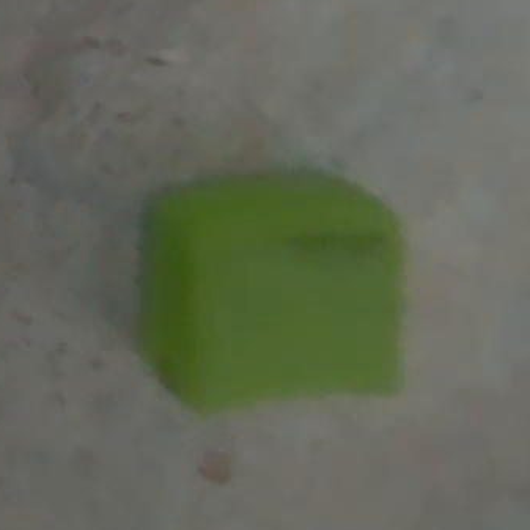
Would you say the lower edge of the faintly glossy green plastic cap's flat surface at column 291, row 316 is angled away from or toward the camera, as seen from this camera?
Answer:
away
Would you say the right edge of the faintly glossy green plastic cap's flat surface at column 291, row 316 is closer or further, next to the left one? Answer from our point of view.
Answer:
further
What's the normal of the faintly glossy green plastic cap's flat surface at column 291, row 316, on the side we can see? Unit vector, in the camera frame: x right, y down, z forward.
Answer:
(0.54, 0.44, -0.72)
